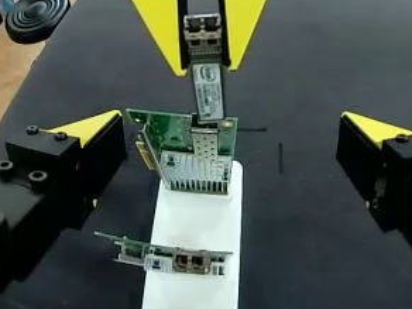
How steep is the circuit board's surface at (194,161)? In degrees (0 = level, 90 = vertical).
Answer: 88°.
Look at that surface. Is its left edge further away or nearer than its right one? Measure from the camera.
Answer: Further away.
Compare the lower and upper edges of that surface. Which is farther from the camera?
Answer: Lower.
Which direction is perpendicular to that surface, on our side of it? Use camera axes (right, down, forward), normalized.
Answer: x=-0.10, y=0.90, z=-0.43
